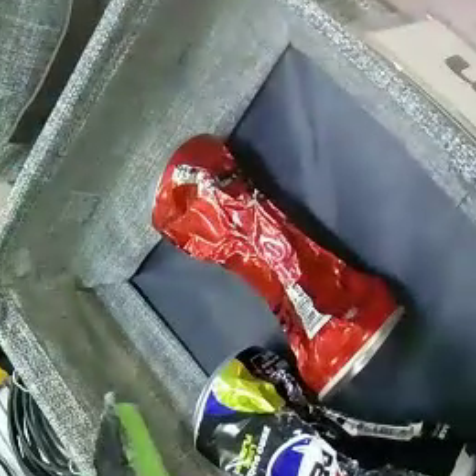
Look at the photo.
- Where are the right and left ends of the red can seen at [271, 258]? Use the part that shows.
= [373, 356] and [164, 165]
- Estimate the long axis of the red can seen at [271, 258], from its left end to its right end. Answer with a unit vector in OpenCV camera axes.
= x=0.70, y=0.60, z=-0.38
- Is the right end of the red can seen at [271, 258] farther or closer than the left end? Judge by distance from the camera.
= closer
